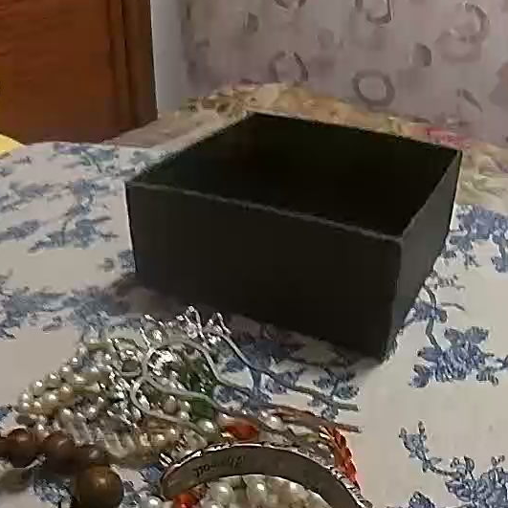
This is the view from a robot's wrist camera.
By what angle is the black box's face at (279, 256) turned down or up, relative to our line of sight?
down by 30°

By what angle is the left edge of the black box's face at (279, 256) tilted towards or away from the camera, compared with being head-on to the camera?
away by 30°

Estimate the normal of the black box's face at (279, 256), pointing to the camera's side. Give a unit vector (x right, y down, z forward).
[-0.47, 0.45, -0.76]

